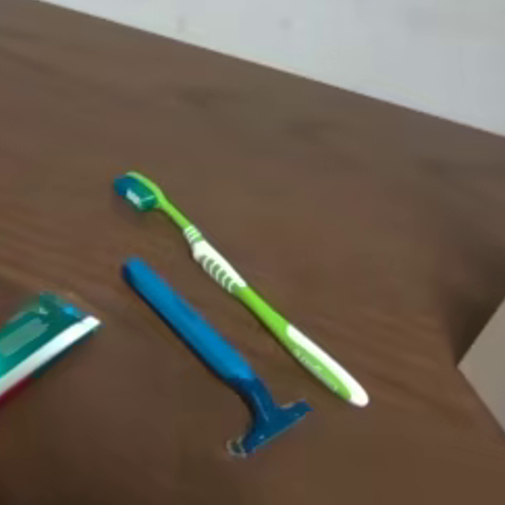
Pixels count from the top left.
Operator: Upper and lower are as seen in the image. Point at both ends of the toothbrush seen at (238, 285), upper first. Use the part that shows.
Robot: (126, 170) and (361, 410)
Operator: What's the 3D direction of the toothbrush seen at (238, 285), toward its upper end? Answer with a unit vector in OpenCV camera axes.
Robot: (-0.65, -0.62, 0.43)
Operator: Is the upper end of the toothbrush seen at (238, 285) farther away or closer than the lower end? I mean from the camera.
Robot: farther away
